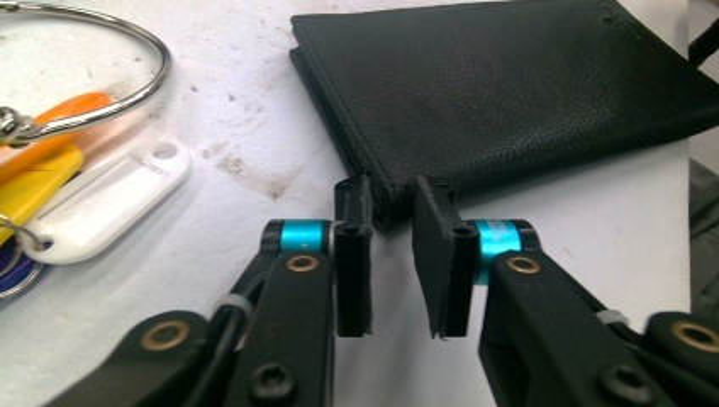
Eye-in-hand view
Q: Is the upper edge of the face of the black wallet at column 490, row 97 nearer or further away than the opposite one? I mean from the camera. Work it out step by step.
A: Normal (right, down, forward): (0.16, -0.49, -0.85)
Result: further away
